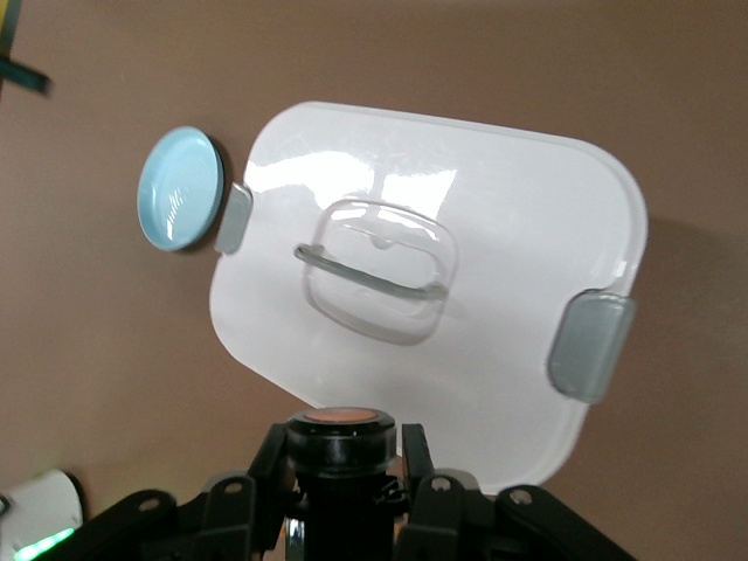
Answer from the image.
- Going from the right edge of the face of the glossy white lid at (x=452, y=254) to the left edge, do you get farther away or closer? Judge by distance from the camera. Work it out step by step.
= Normal (right, down, forward): [-0.50, -0.08, -0.86]
Result: farther away
